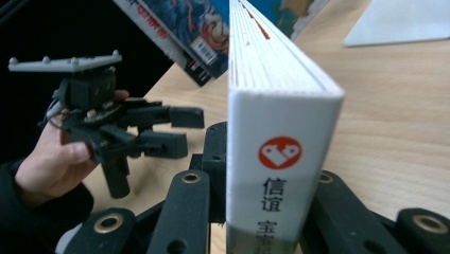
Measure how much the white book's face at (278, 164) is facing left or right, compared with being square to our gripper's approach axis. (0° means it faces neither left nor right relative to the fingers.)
4 degrees left.

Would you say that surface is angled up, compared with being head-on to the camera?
Nope.

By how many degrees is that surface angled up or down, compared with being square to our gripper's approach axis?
15 degrees down.

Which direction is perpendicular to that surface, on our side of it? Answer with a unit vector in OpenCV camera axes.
x=-0.07, y=0.55, z=-0.83

